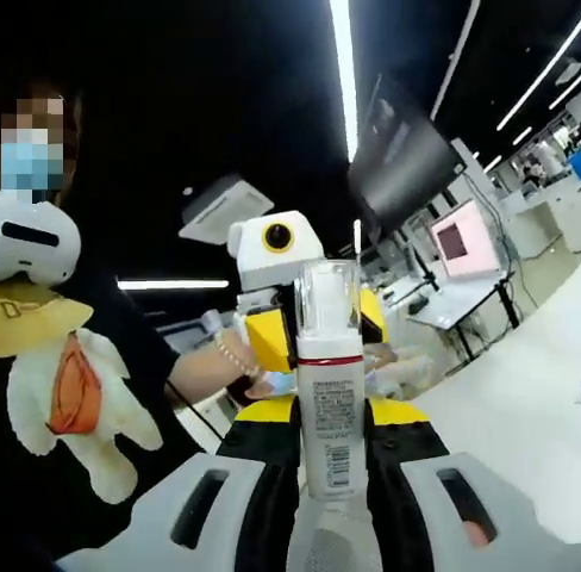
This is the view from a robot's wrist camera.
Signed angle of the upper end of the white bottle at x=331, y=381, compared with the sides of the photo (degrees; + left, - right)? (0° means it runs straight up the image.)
1
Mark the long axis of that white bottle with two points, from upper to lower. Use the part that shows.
x=328, y=261 and x=334, y=500
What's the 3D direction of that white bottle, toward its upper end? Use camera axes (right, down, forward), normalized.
(0.00, -0.99, 0.15)
